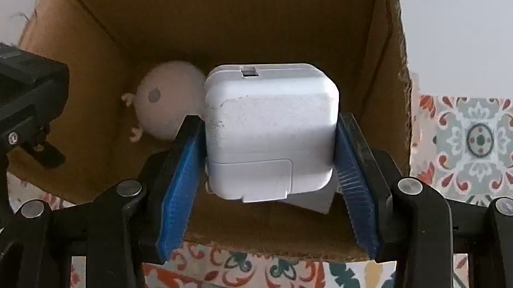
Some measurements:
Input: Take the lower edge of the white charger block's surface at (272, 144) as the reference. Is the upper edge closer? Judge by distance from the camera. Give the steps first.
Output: Normal (right, down, forward): (0.14, 0.49, -0.86)
Result: Yes
